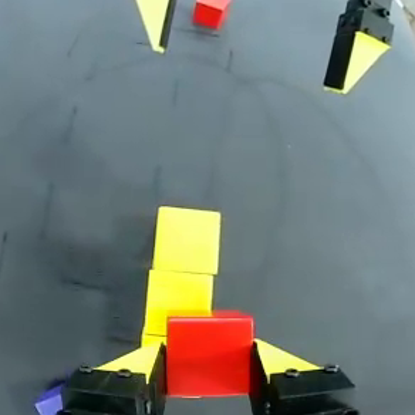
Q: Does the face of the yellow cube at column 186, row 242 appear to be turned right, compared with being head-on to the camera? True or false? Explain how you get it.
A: Normal (right, down, forward): [0.21, -0.25, -0.95]
Result: True
